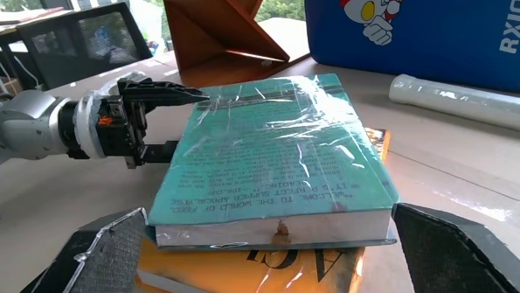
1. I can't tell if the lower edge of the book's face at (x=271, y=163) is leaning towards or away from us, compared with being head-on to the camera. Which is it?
towards us
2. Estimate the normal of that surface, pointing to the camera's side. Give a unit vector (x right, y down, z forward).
x=-0.12, y=-0.85, z=-0.52
